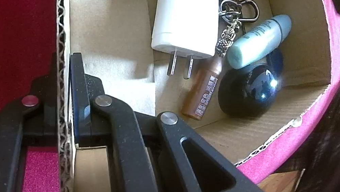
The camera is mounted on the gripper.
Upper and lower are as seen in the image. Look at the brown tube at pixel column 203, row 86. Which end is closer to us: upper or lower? lower
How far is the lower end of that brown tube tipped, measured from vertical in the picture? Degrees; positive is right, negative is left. -21
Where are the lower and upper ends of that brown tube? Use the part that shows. column 190, row 117 and column 214, row 54
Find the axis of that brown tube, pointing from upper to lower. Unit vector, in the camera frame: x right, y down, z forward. (-0.40, 0.91, -0.09)
